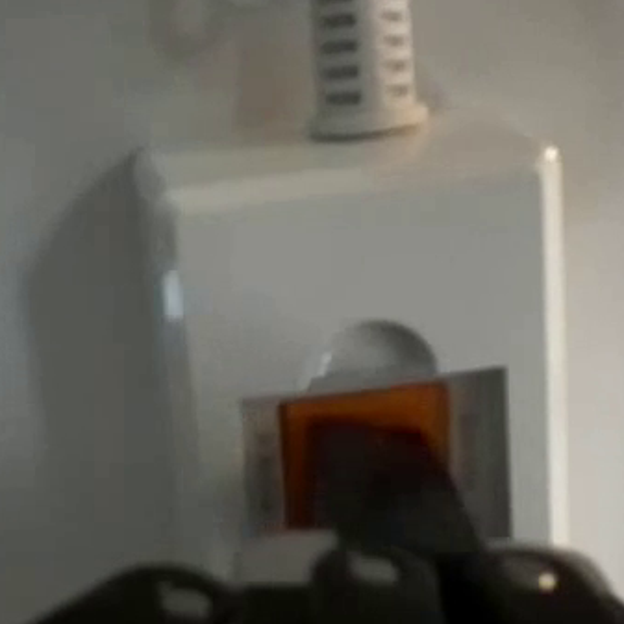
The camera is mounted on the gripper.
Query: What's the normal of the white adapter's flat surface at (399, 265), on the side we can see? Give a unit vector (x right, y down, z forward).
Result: (0.15, 0.24, -0.96)
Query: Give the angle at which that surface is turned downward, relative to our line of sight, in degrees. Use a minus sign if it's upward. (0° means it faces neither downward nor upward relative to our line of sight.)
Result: 12
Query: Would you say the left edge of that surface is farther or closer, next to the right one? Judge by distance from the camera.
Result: Closer.
